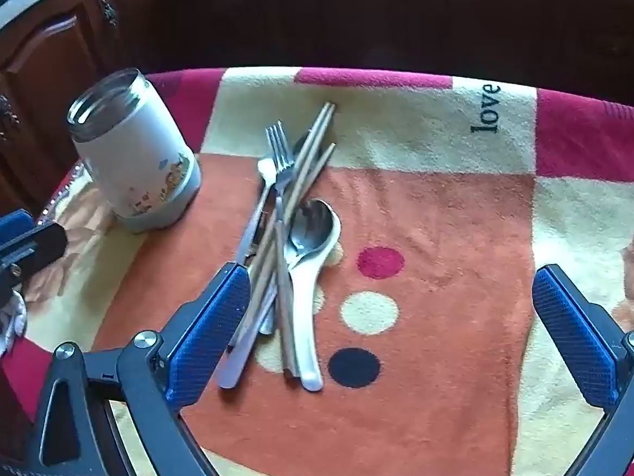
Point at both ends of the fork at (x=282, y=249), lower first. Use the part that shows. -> (x=289, y=377) and (x=285, y=120)
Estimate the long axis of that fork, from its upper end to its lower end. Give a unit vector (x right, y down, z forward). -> (0.05, 0.90, -0.44)
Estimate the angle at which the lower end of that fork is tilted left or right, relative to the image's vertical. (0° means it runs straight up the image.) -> 1 degree right
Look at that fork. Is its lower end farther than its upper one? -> no
